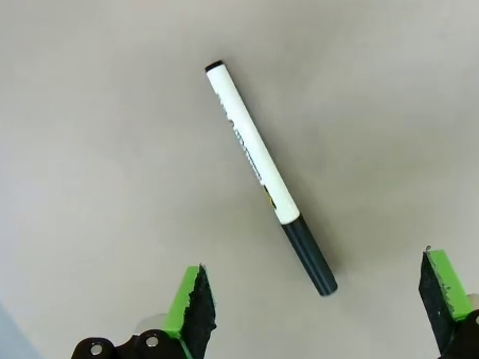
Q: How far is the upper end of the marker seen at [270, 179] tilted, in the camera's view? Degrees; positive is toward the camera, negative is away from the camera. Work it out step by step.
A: Ends: upper [212, 63]; lower [330, 293]
Axis, lower to upper (right, down, forward): [-0.46, -0.87, -0.17]
Result: 14
